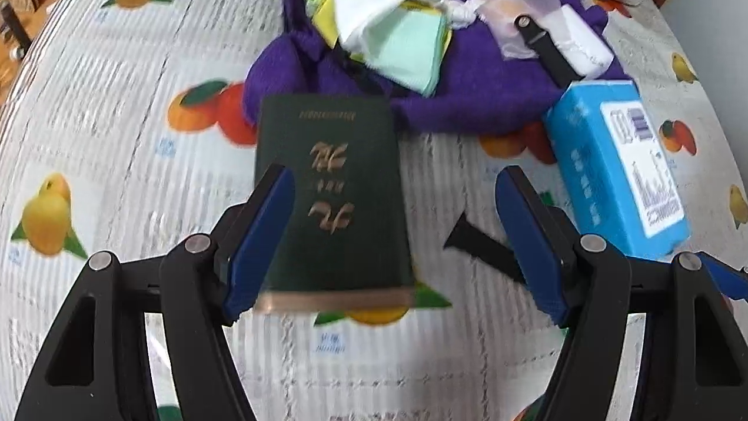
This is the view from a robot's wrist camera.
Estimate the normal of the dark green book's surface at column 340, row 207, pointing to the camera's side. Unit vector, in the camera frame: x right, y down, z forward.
[0.17, -0.27, -0.95]

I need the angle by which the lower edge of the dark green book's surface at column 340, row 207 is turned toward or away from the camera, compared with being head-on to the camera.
toward the camera by 16°

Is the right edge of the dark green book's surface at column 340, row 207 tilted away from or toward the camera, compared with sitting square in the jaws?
away from the camera

